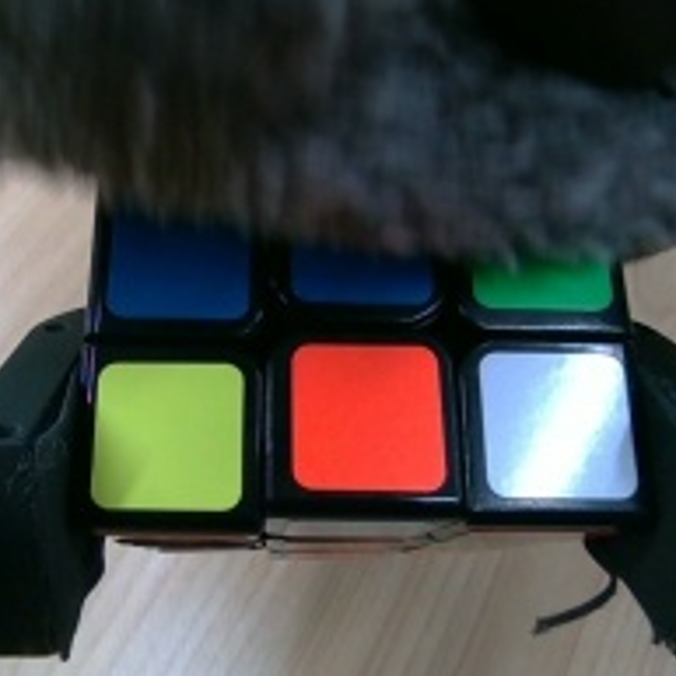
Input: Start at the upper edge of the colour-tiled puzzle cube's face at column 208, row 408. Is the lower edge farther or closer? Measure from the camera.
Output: closer
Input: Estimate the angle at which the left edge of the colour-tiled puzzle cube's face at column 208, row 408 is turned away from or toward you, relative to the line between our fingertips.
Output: 0°
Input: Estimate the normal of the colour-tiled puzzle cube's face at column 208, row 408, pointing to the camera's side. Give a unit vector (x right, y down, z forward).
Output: (0.09, -0.39, -0.91)
